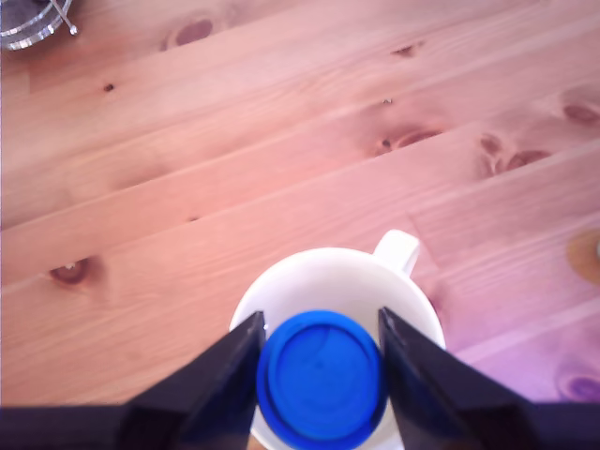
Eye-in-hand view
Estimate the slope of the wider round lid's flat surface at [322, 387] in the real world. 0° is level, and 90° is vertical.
13°
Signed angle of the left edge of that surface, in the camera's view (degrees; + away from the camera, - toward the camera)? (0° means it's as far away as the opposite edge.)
-7
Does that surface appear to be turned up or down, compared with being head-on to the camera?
up
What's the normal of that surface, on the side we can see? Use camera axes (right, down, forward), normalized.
[0.08, -0.53, -0.84]
